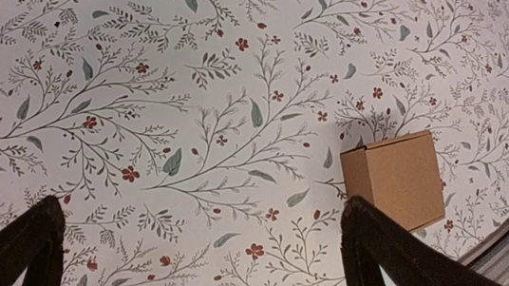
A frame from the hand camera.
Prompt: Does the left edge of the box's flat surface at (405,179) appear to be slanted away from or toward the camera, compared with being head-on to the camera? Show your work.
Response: Normal (right, down, forward): [0.21, -0.16, -0.97]
Result: toward

